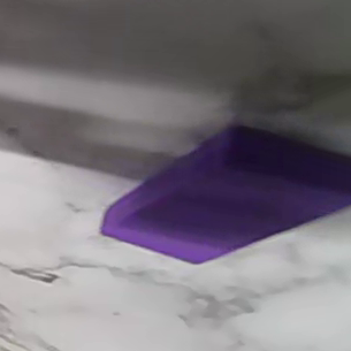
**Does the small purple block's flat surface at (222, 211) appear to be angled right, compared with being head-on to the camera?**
nope

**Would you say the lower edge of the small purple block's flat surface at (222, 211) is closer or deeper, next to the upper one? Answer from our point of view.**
deeper

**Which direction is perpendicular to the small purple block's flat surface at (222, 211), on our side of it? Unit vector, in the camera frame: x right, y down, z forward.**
[-0.20, 0.84, -0.50]

